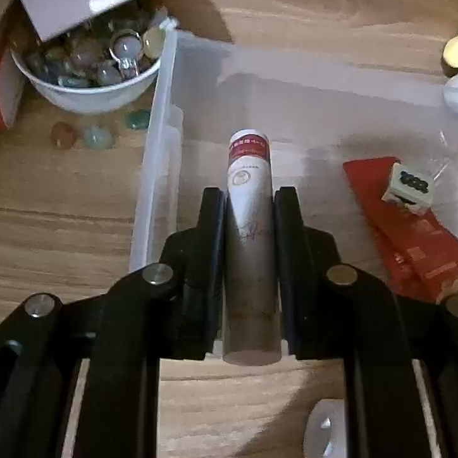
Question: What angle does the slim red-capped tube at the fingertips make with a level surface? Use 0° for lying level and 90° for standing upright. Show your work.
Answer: Ends: upper (x=251, y=129); lower (x=251, y=366)
Axis, lower to upper (right, down, forward): [0.04, -0.82, 0.58]
Up: [0.19, -0.42, -0.89]
Result: 9 degrees

